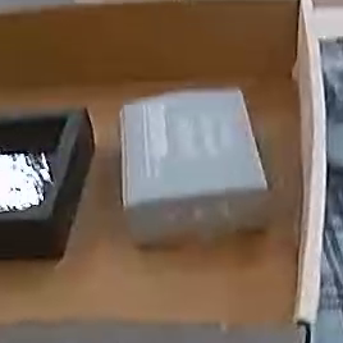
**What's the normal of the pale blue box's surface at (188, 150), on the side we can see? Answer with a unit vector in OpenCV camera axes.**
(-0.13, -0.78, -0.61)

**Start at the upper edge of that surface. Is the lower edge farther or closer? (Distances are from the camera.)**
closer

